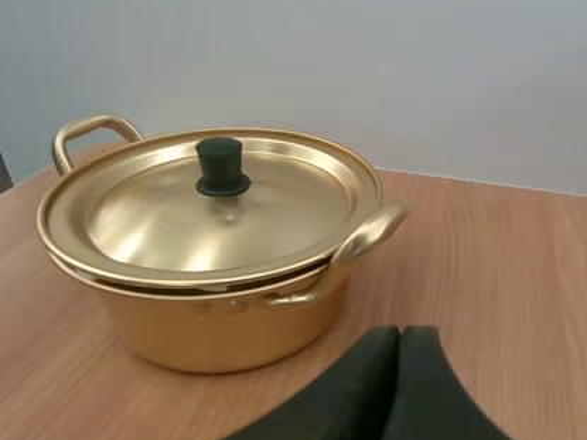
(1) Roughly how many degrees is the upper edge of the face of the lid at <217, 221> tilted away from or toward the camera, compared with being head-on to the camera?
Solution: Away from the camera by 58°.
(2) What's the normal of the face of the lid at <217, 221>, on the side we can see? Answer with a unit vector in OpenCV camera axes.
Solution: (-0.06, -0.84, -0.54)
